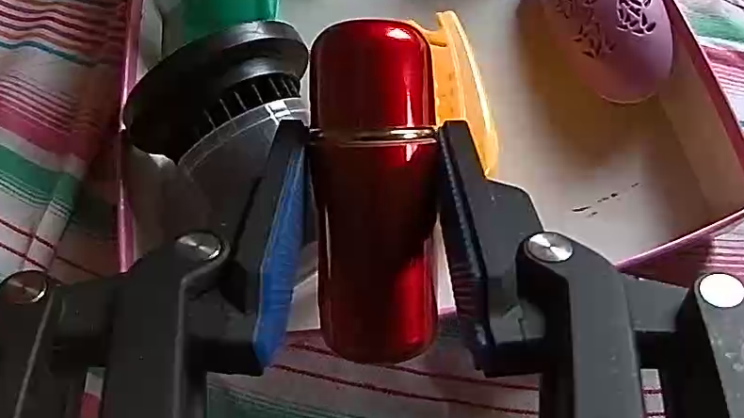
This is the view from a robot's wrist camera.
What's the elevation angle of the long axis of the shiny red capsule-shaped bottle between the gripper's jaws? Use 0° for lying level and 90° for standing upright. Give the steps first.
Ends: upper column 369, row 19; lower column 379, row 364
Axis, lower to upper (right, down, forward): x=-0.03, y=-0.97, z=-0.24
Up: x=0.04, y=-0.34, z=-0.94
Result: 34°

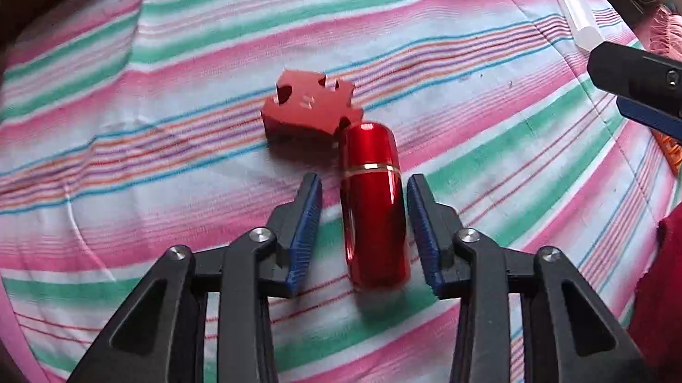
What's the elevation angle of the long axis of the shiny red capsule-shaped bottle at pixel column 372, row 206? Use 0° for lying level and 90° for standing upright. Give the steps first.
Ends: lower column 377, row 289; upper column 367, row 122
Axis, upper to lower (right, down, forward): x=0.02, y=0.98, z=-0.22
Up: x=0.10, y=-0.23, z=-0.97
Result: 1°

